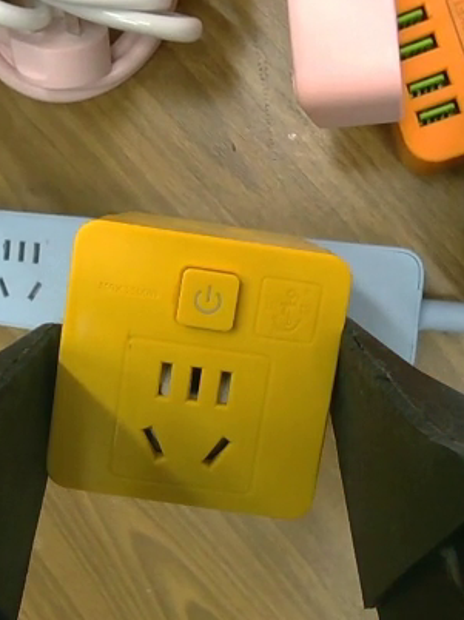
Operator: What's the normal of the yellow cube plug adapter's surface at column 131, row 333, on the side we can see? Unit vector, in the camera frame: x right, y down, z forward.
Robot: x=0.03, y=0.14, z=-0.99
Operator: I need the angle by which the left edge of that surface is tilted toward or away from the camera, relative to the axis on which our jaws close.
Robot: 0 degrees.
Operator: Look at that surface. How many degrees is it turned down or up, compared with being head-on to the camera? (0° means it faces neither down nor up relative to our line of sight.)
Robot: Down by 10 degrees.
